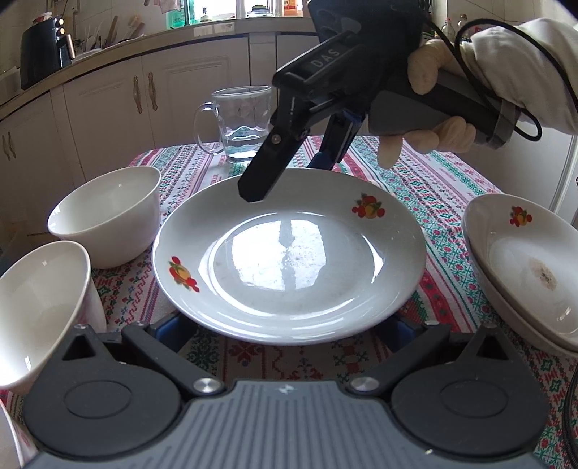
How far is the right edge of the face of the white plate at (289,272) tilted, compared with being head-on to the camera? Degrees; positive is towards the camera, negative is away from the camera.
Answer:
1
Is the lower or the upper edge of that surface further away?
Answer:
upper
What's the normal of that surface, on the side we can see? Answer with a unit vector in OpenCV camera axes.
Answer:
(-0.02, -0.77, -0.64)
